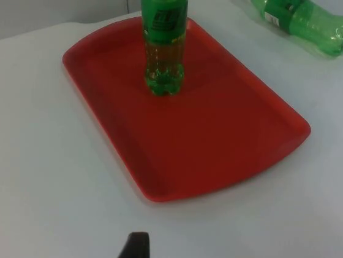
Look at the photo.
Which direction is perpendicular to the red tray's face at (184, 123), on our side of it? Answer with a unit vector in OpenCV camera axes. x=0.02, y=-0.70, z=-0.72
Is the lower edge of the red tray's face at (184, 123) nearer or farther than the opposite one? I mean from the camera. nearer
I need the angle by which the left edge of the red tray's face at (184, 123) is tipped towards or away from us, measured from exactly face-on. 4 deg towards
